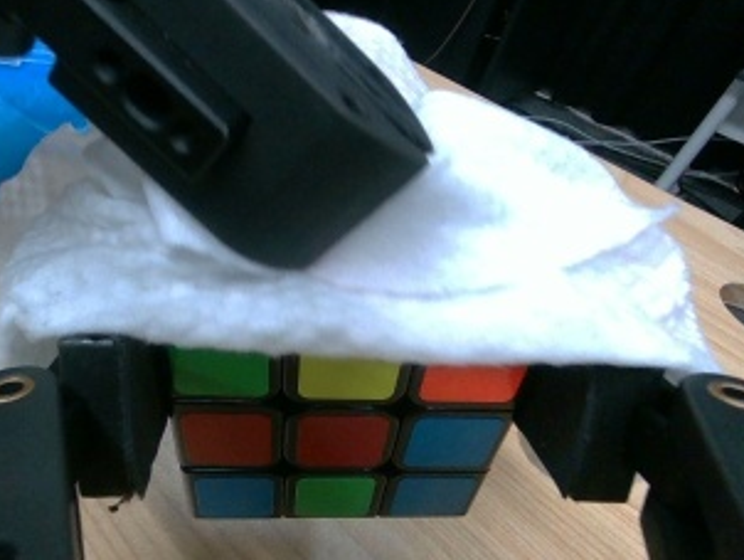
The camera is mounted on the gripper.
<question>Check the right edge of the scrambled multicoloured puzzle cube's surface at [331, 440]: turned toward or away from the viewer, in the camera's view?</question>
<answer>away</answer>
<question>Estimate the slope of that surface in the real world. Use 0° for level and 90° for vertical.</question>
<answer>82°</answer>
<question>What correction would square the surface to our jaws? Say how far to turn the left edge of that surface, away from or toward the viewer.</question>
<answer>turn it away from the viewer by 1°</answer>
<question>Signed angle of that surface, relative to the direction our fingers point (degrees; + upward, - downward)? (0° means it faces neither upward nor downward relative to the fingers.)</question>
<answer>-17</answer>
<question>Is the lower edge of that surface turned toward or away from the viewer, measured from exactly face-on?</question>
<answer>away</answer>
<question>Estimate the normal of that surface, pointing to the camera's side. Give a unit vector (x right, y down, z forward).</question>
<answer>[0.16, 0.59, -0.79]</answer>
